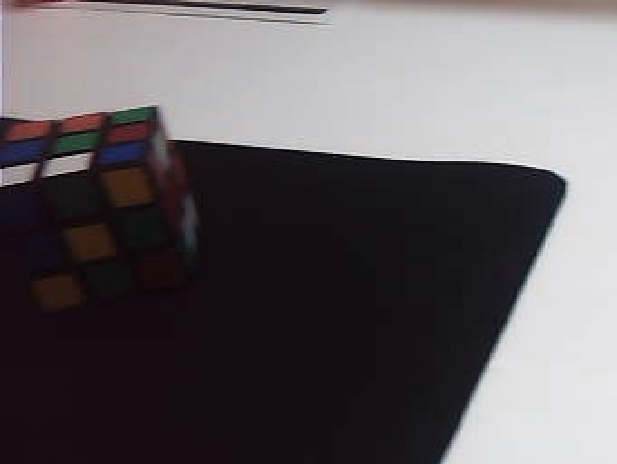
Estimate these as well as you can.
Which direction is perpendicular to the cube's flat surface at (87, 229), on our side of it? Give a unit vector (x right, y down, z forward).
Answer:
x=0.08, y=0.51, z=-0.86
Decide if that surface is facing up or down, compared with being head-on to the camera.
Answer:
Down.
